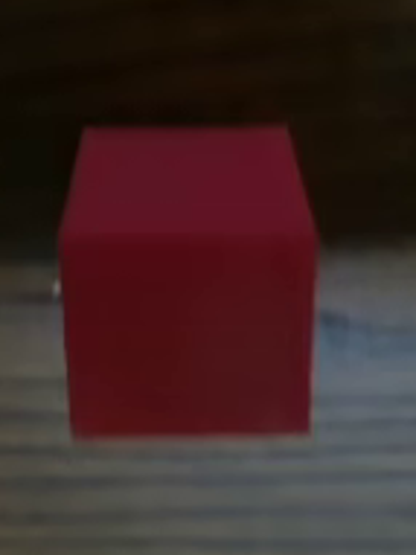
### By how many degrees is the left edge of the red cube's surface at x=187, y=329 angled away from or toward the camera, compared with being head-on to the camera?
1° toward the camera

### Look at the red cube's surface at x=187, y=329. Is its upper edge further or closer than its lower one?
closer

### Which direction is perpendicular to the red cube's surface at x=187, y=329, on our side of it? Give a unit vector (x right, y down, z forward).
[0.04, 0.44, -0.90]

